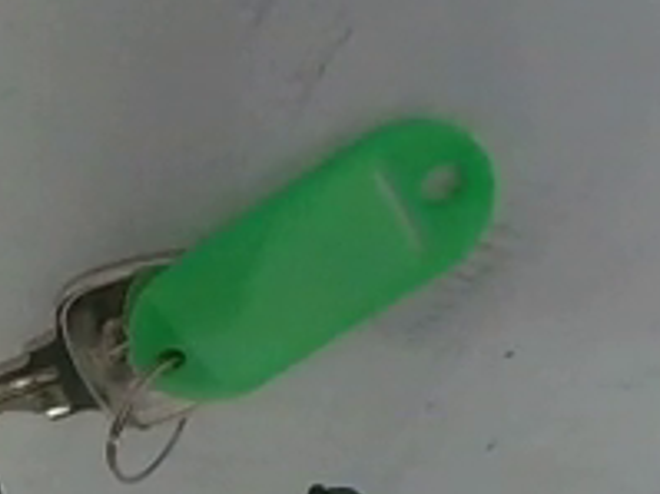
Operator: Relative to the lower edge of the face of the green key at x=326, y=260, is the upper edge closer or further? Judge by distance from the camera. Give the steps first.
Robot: Normal (right, down, forward): [0.26, 0.52, -0.81]
Result: Closer.
